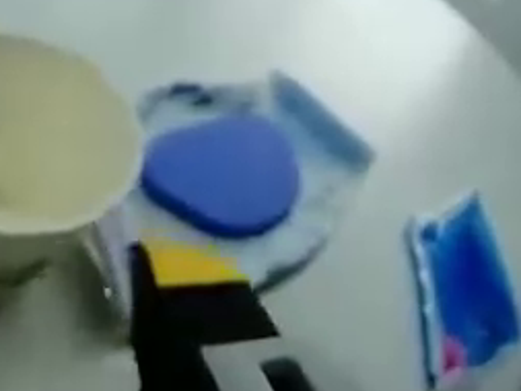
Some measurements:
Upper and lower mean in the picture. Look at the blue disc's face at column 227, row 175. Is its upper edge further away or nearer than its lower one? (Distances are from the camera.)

further away

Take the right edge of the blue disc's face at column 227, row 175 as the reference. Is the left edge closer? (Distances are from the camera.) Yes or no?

yes

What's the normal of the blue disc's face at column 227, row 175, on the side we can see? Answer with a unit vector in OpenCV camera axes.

(0.53, -0.60, -0.60)

